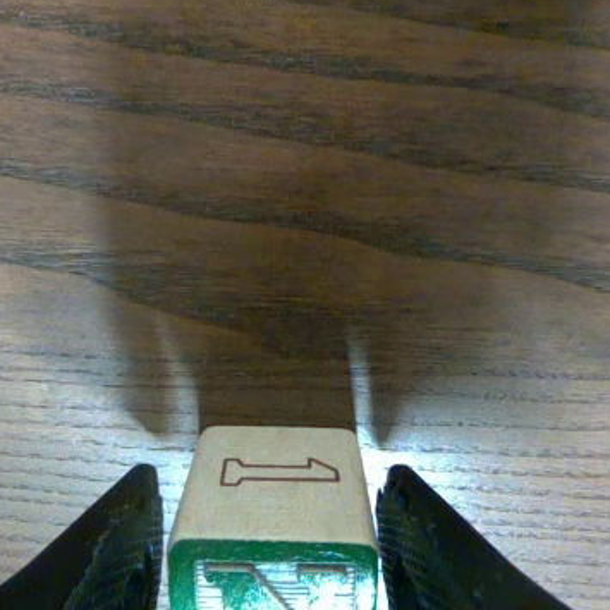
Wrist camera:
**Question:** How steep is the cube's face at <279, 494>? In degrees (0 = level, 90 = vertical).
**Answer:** 86 deg

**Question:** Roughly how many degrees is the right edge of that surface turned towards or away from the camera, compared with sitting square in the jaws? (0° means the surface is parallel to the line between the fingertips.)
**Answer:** 1 deg towards the camera

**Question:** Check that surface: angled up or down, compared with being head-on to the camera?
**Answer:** Up

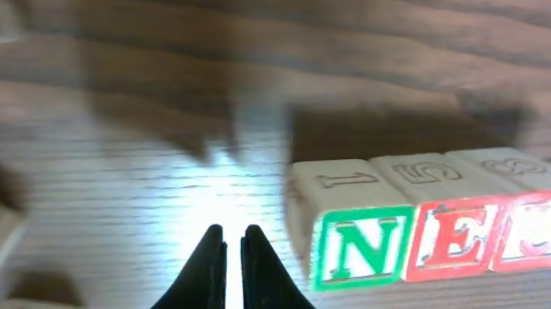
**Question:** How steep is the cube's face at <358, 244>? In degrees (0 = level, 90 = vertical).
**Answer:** 3 deg

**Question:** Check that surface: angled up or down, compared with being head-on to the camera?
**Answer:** Down

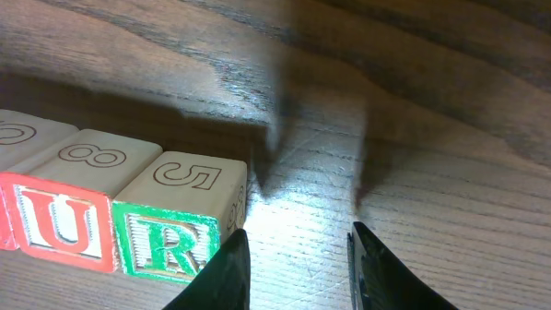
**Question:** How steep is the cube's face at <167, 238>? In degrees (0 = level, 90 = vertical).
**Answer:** 1 deg

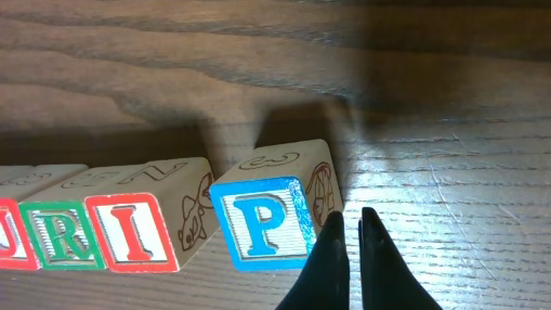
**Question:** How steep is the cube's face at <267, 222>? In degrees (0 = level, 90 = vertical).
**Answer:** 2 deg

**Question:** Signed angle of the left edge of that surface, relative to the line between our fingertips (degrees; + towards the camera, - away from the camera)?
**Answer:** -10

